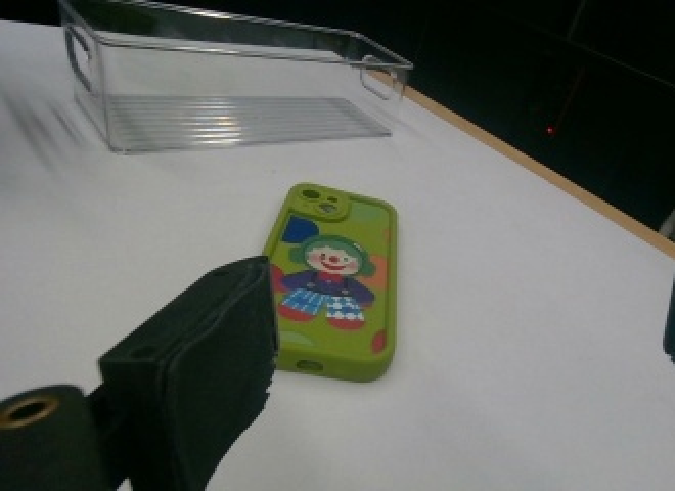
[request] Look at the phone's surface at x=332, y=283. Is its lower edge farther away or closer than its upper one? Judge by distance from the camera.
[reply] Closer.
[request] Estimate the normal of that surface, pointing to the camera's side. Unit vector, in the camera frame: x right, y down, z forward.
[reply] x=0.17, y=-0.79, z=-0.58
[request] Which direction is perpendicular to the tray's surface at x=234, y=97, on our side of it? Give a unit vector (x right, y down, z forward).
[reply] x=0.54, y=0.67, z=-0.51
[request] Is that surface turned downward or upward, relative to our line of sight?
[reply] Downward.
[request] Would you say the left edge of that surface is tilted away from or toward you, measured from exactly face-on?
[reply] Toward me.
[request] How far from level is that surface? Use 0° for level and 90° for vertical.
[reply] 82°.
